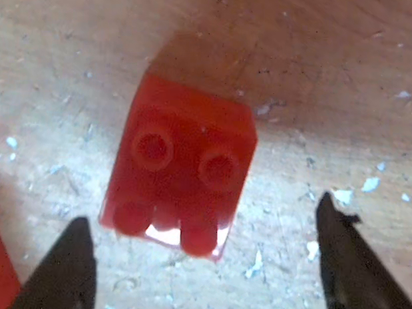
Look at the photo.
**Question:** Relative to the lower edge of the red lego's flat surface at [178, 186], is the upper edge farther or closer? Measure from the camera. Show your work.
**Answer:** Normal (right, down, forward): [0.03, 0.36, -0.93]
Result: Closer.

